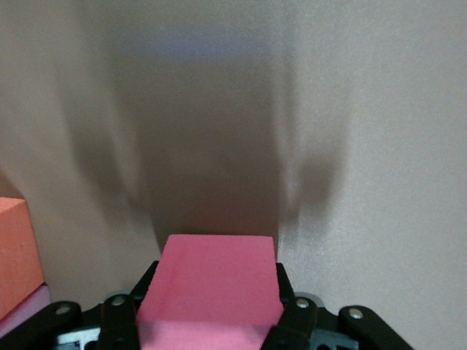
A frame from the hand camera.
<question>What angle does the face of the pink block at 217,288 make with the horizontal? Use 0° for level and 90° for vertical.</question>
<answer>87°.</answer>
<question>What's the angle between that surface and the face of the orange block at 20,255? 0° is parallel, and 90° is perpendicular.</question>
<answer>89°.</answer>
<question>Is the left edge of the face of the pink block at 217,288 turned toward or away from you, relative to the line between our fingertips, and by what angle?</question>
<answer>2° toward.</answer>
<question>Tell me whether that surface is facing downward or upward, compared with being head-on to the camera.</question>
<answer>Up.</answer>
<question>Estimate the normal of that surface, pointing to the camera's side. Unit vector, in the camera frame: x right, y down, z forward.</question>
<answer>[0.02, -0.93, -0.38]</answer>
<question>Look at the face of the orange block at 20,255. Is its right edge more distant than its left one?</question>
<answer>Yes.</answer>
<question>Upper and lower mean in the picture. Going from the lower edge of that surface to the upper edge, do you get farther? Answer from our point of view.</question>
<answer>No.</answer>
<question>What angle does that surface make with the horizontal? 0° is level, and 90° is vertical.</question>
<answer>88°.</answer>
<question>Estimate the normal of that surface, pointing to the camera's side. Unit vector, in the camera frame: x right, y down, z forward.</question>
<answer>[0.99, 0.09, -0.14]</answer>
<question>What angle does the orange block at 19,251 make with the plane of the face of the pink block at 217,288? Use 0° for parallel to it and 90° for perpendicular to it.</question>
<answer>81°.</answer>
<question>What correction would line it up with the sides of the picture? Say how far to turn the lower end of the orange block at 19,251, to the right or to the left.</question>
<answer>Turn it 8° left.</answer>
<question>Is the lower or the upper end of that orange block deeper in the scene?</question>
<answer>Lower.</answer>
